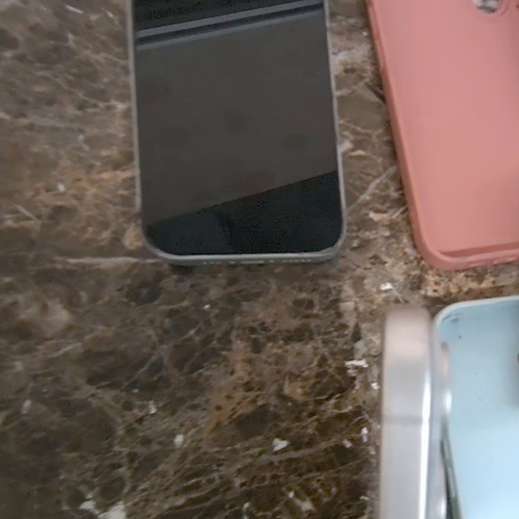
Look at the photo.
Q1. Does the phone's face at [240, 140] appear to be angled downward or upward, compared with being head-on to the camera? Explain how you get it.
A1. Normal (right, down, forward): [-0.08, -0.34, -0.94]
Result: Upward

